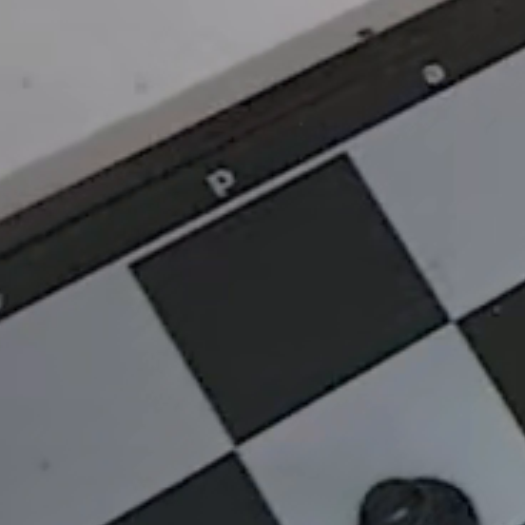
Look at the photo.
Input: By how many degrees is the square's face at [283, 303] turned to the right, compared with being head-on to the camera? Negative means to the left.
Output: -13
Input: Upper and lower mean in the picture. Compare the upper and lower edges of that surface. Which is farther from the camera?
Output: upper
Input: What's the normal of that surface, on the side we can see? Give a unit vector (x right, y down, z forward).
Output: [-0.23, -0.32, -0.92]
